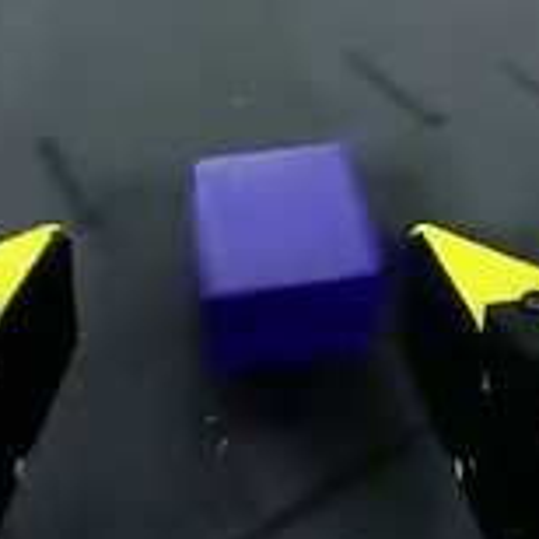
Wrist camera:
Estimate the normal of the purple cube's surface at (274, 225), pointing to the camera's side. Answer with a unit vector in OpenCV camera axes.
(0.01, -0.53, -0.85)
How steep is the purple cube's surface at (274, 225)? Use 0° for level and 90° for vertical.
1 degree.
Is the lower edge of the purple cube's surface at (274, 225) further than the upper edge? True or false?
False.
